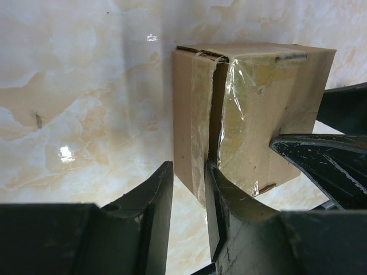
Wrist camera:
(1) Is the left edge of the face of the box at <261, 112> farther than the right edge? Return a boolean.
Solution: false
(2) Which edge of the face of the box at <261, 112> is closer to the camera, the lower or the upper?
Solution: upper
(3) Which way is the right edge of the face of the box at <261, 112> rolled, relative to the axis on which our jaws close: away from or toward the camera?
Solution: away
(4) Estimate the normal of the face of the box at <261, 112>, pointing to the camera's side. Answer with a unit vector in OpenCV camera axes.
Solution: (0.51, 0.40, -0.76)
